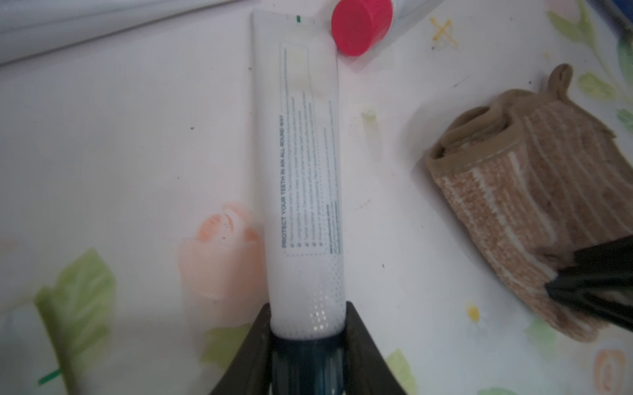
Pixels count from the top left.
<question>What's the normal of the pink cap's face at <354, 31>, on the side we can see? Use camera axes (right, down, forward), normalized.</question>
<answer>(-0.48, 0.65, -0.59)</answer>
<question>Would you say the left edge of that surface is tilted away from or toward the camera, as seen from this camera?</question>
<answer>Away from the camera</answer>
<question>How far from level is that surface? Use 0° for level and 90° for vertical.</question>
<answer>69 degrees</answer>
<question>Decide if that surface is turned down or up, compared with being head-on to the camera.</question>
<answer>Down</answer>
